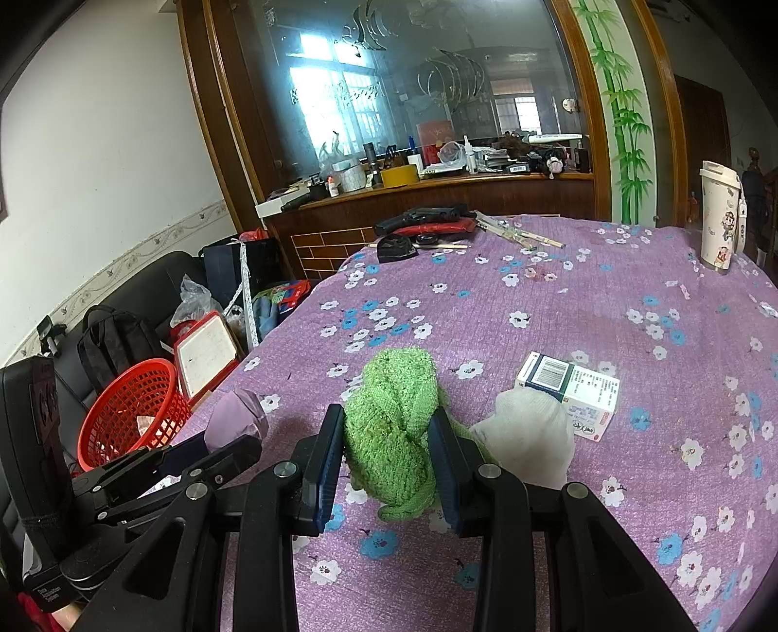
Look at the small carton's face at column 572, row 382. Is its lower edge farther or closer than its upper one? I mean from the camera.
Closer
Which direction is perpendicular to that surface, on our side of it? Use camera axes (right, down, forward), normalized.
[-0.16, -0.84, -0.52]
